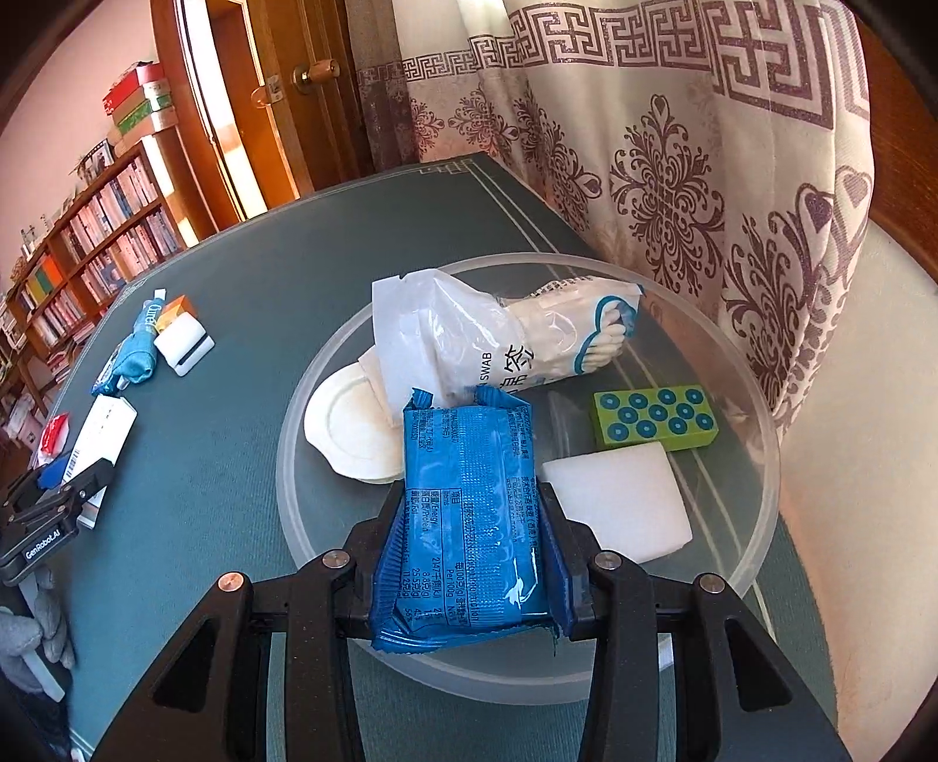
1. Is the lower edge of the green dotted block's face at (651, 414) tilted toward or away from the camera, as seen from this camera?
Toward
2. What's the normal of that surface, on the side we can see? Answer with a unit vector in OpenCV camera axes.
x=-0.14, y=-0.65, z=-0.75
